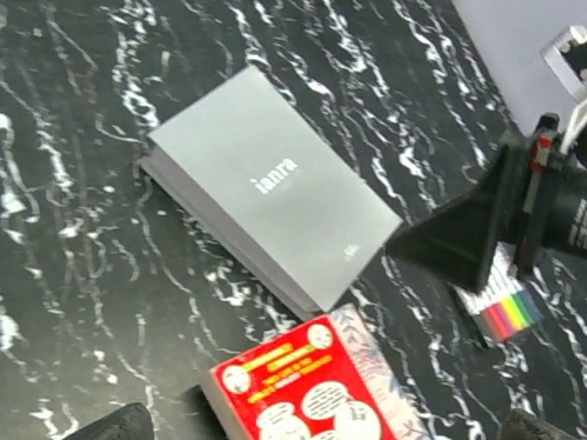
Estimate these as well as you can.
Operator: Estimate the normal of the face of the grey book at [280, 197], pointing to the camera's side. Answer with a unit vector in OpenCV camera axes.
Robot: x=0.46, y=-0.46, z=-0.76
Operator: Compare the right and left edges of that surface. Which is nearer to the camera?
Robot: Left
